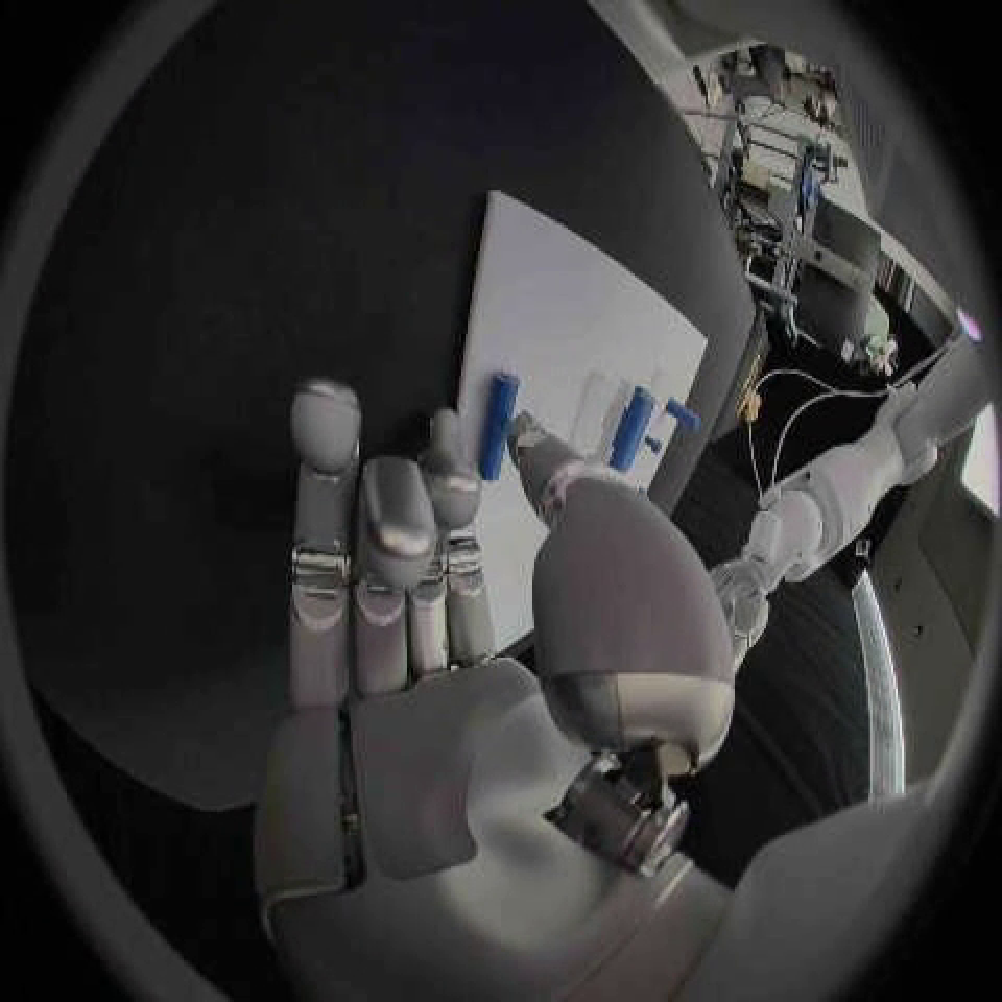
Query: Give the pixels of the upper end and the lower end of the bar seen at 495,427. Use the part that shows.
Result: 506,373 and 485,481
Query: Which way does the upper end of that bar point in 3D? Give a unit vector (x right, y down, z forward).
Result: x=0.23, y=-0.79, z=-0.57
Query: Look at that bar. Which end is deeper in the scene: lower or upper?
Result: the lower end
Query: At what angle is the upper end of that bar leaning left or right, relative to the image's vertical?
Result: right by 11 degrees
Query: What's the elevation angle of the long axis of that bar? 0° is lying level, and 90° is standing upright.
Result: 1 degree
